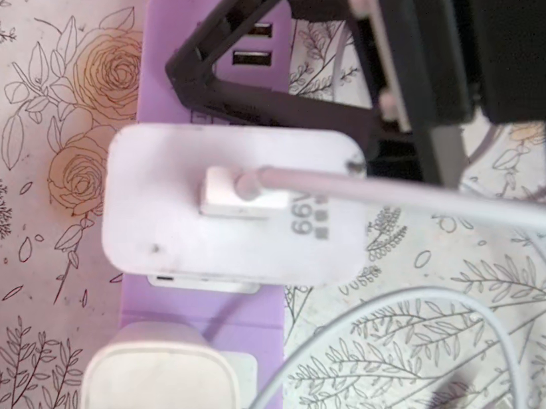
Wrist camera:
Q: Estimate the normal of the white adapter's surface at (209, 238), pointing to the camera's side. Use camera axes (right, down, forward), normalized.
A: [0.16, -0.06, -0.99]
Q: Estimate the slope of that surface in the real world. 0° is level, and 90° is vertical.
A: 7°
